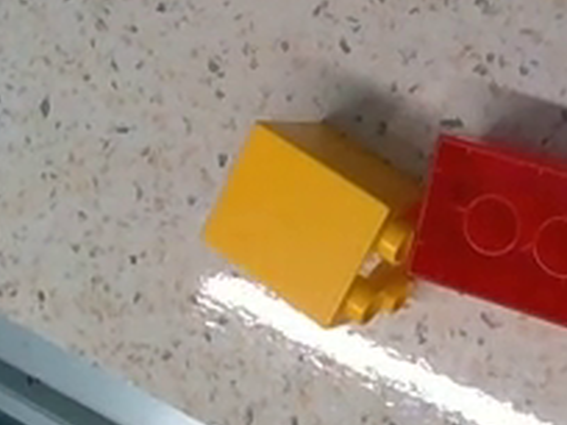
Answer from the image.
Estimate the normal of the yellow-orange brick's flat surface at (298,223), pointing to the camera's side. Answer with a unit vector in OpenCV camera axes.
[-0.51, 0.06, -0.86]

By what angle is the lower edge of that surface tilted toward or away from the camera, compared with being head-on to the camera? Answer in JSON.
{"direction": "away", "degrees": 5}

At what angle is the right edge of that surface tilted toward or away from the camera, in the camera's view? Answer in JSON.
{"direction": "toward", "degrees": 30}

